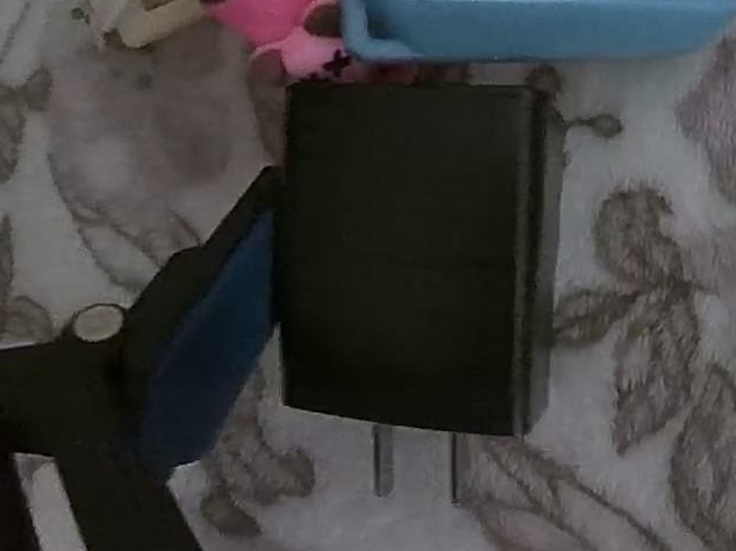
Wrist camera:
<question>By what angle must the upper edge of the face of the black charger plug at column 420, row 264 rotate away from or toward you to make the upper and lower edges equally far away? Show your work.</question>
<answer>Normal (right, down, forward): x=-0.34, y=0.13, z=-0.93
Result: Turn it away from me by 7 degrees.</answer>
